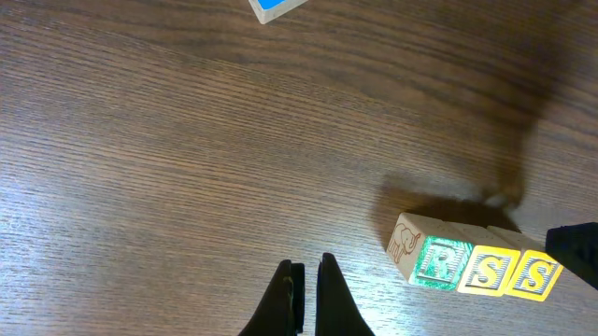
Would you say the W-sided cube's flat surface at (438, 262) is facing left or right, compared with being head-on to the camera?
right
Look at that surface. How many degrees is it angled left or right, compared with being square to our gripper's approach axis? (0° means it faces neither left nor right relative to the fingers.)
7 degrees right
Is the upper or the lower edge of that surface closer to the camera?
upper
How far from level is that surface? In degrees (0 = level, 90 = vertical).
2 degrees
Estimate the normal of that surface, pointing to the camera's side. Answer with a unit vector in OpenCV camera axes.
x=0.11, y=0.25, z=-0.96
